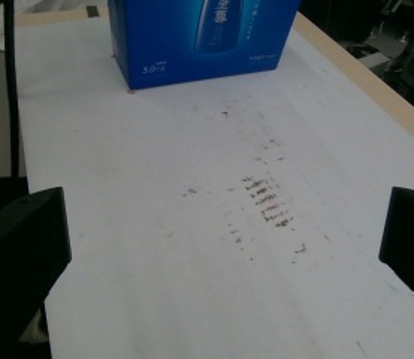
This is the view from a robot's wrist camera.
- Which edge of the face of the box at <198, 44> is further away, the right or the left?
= right
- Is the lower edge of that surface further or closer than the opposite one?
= further
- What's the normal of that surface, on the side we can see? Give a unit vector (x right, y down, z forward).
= [0.37, 0.75, -0.55]
